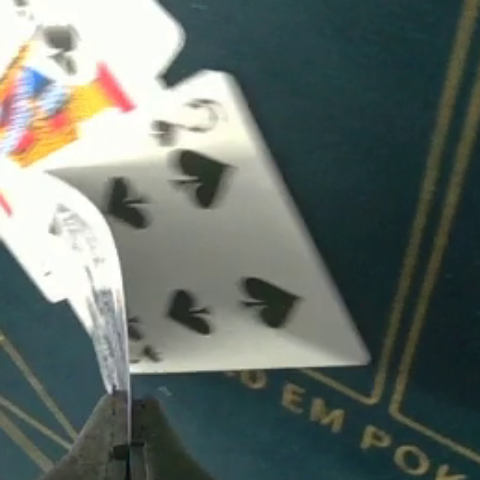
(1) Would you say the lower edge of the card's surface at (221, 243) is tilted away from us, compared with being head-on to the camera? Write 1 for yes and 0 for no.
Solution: 1
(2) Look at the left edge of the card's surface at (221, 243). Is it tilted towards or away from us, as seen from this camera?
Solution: away
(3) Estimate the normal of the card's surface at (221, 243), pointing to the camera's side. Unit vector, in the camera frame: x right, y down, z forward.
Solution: [-0.56, 0.49, -0.66]
